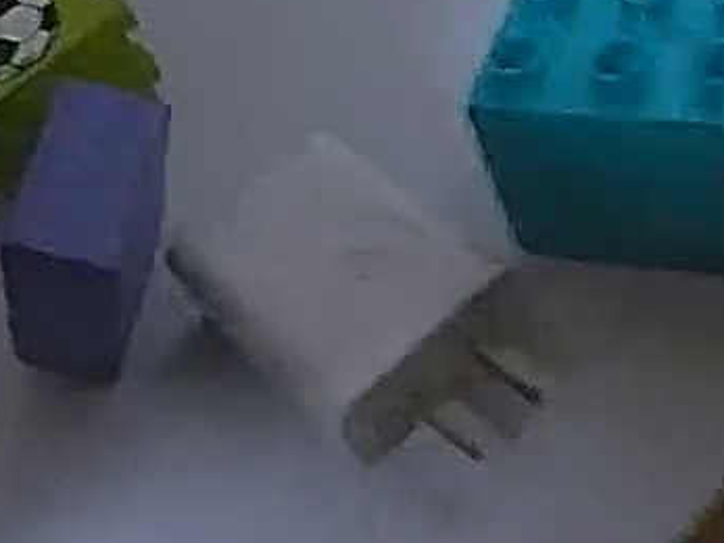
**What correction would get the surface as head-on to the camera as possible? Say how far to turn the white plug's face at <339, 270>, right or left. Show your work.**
Normal (right, down, forward): [-0.26, -0.52, -0.81]
Result: Turn it 19° right

